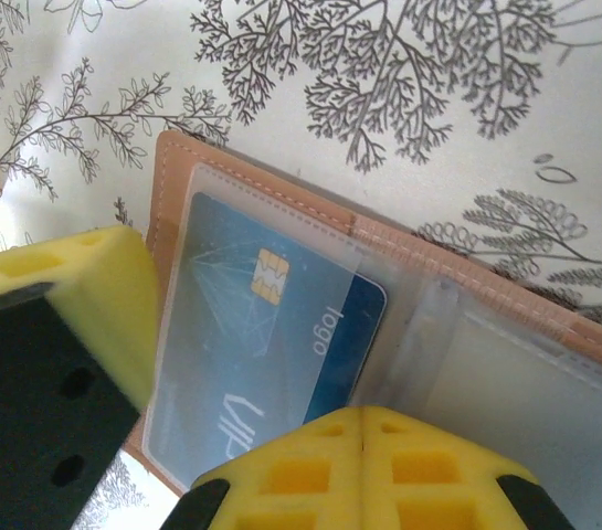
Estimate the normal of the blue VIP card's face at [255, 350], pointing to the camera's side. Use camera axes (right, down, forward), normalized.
(-0.56, 0.17, -0.81)

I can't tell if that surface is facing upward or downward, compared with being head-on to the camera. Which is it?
Down.

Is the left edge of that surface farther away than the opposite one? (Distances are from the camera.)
Yes.

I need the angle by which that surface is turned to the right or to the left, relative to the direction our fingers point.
28 deg left.

